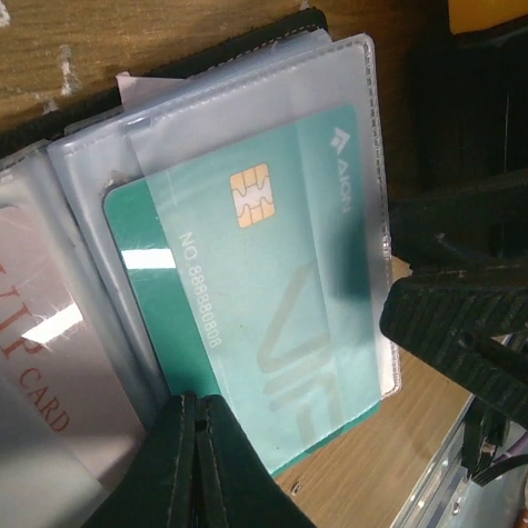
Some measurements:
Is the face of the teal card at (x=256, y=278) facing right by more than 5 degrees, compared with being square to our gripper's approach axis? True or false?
True
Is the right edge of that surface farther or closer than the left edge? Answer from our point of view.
Farther
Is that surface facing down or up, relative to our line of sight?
Down
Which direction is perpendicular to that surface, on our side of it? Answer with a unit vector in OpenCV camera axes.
[0.57, 0.31, -0.76]
